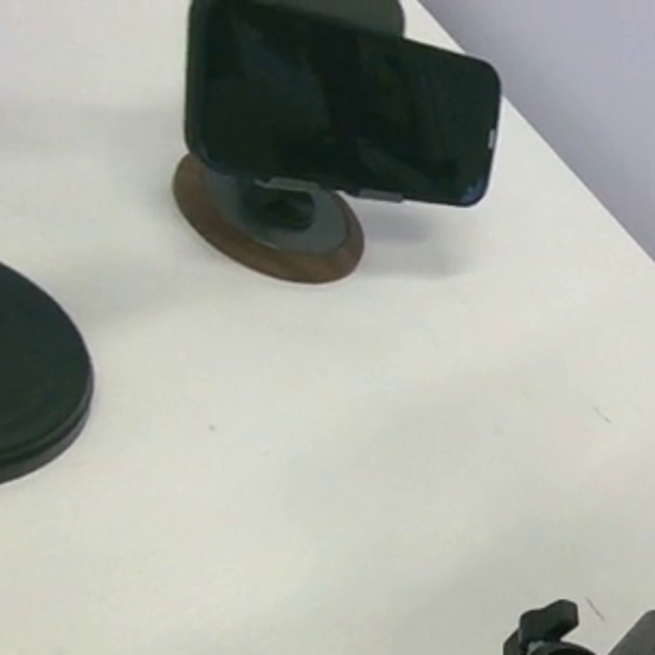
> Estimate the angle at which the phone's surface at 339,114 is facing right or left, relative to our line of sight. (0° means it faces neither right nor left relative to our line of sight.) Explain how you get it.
Normal (right, down, forward): (0.41, 0.29, -0.87)
Result: 25° right.
